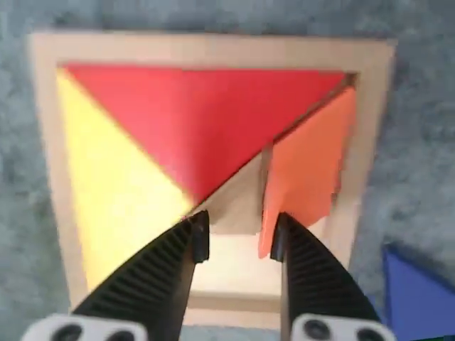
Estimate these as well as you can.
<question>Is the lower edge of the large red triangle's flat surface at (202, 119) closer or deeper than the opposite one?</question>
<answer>deeper</answer>
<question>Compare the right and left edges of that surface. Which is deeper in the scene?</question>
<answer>left</answer>
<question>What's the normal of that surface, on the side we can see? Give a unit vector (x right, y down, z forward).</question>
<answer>x=-0.09, y=0.35, z=-0.93</answer>
